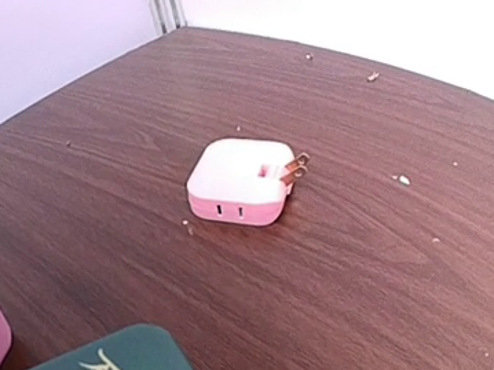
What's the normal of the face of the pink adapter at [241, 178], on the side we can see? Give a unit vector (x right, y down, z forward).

(-0.07, -0.79, -0.61)

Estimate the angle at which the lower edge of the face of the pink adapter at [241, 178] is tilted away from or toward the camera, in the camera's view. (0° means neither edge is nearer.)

Toward by 53°

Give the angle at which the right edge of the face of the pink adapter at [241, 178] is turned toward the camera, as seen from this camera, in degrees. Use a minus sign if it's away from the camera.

7

